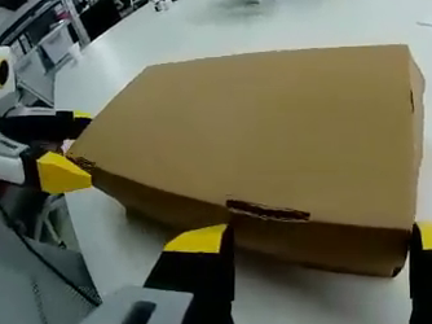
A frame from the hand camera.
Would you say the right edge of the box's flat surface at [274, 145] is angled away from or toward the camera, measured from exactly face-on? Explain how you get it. Normal (right, down, forward): (-0.44, -0.63, -0.64)
Result: Toward.
